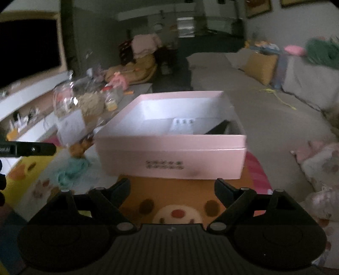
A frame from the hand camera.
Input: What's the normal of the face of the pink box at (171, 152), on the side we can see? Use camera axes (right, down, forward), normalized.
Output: (-0.17, 0.46, -0.87)
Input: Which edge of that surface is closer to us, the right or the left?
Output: right
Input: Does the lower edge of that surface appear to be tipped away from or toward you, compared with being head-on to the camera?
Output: away
